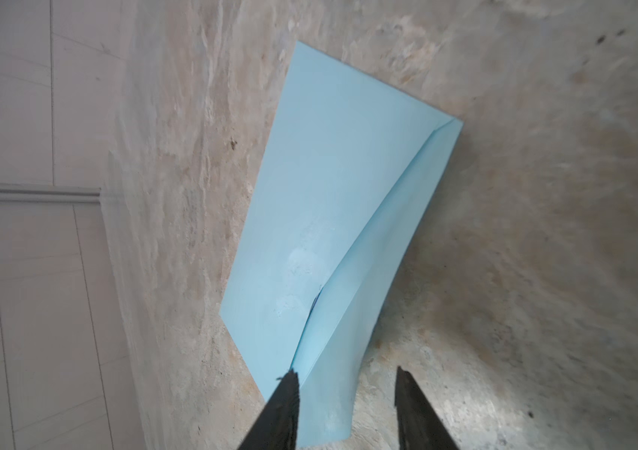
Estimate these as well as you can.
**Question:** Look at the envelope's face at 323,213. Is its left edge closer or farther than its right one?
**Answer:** farther

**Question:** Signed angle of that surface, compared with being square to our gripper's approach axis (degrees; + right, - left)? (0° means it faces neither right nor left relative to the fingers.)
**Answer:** -43

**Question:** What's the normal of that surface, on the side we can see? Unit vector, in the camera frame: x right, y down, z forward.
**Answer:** x=-0.72, y=0.02, z=-0.69

